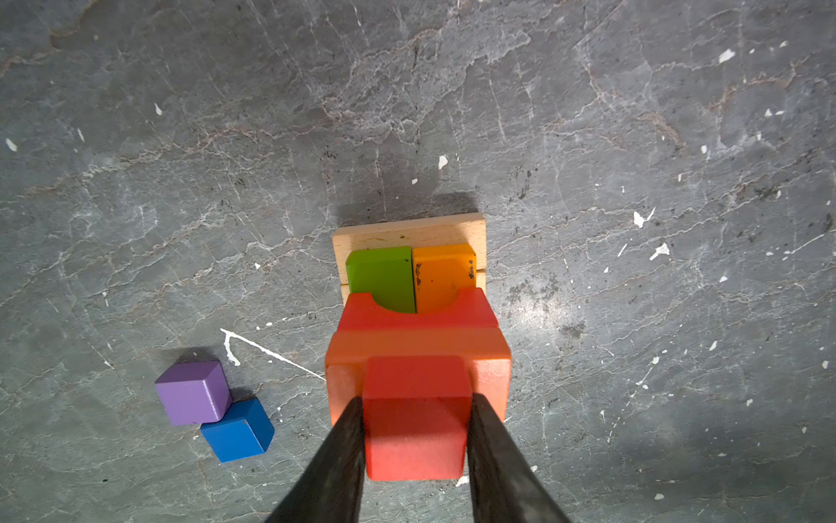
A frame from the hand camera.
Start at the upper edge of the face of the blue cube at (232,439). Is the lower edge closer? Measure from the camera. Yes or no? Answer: No.
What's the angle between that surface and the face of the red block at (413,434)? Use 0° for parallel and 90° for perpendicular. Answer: 1 degree.
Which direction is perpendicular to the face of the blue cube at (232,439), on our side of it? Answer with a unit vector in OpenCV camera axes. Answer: x=0.05, y=0.38, z=-0.92
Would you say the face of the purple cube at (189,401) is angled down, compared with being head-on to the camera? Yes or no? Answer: Yes.
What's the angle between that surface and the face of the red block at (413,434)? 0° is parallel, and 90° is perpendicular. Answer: 1 degree.
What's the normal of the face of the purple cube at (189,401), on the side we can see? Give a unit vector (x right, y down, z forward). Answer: x=0.04, y=0.38, z=-0.93
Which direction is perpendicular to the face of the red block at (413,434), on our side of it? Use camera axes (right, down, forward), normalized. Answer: x=0.03, y=0.36, z=-0.93
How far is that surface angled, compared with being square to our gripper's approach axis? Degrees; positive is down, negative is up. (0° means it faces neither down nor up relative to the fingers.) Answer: -8
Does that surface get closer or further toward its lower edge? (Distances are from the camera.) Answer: Further.
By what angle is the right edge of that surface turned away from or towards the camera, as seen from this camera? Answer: Away from the camera by 2 degrees.
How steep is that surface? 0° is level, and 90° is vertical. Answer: 1 degree.
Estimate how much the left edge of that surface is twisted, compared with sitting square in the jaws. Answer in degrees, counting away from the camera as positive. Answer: -1
